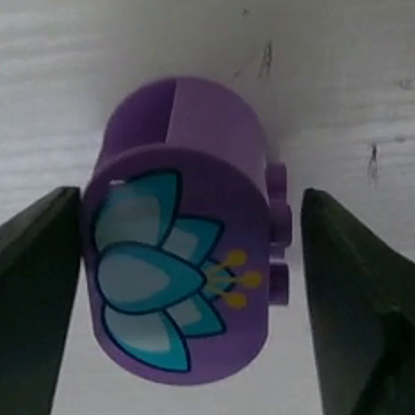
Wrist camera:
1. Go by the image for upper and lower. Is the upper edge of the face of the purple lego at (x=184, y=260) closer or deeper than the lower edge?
closer
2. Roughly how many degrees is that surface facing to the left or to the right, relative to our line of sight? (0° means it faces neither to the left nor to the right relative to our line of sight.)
5° left
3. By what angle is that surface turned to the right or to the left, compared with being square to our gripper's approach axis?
1° left
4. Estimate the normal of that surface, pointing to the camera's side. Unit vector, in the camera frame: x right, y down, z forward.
x=-0.04, y=0.56, z=-0.82
